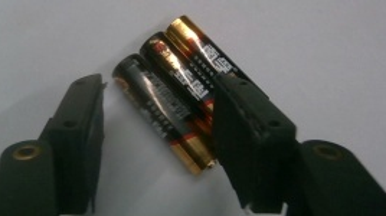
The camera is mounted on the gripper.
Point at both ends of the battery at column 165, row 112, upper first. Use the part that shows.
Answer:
column 121, row 60 and column 211, row 167
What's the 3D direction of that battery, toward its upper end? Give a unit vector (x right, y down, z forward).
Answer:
(-0.65, -0.76, 0.02)
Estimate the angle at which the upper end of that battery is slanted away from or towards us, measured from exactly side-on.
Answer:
away by 4°
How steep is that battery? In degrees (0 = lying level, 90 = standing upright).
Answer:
2°
